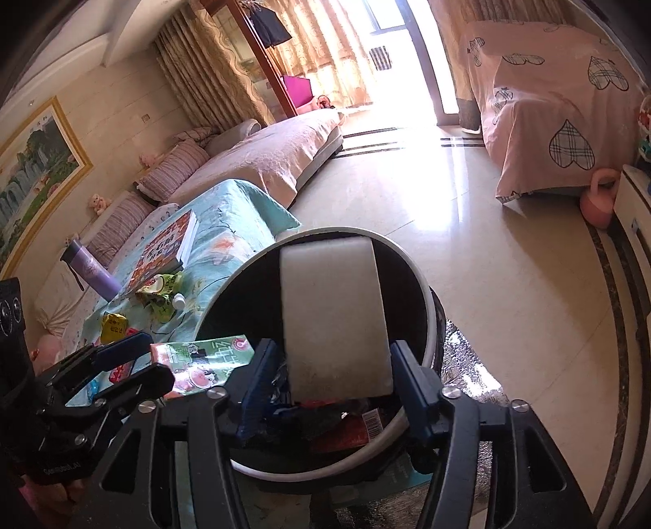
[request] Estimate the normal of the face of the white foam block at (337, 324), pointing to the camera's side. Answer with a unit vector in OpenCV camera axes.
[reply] (-0.10, -0.35, -0.93)
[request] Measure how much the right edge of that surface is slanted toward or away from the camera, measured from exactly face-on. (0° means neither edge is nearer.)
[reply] 3° toward the camera
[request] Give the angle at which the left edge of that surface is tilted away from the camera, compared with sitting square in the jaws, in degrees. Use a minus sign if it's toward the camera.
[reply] 5
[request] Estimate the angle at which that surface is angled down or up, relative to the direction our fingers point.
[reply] 32° up
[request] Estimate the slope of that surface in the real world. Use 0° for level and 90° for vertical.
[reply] 30°
